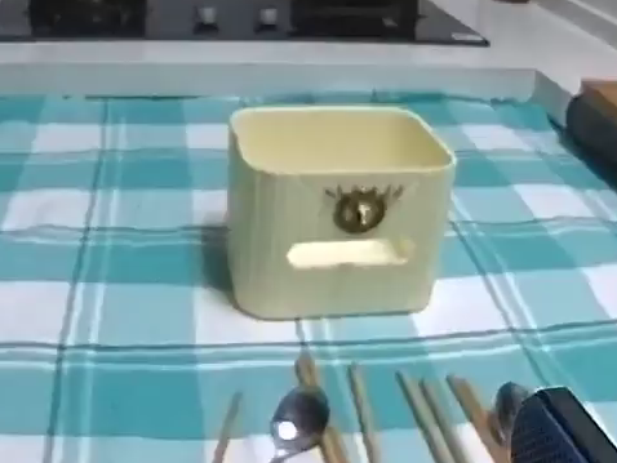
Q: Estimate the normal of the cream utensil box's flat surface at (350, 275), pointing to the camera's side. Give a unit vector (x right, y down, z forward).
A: [0.21, 0.49, -0.85]
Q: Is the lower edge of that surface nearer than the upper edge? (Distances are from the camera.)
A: no
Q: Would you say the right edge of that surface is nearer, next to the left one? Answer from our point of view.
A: no
